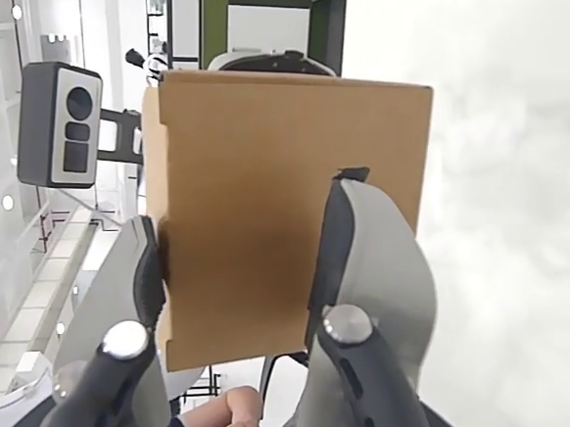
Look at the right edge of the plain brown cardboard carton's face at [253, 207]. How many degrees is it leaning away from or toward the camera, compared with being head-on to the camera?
16 degrees away from the camera

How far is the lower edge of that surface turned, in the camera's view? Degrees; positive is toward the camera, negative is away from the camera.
-15

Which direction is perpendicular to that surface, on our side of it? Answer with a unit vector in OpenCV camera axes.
[0.34, 0.26, -0.90]

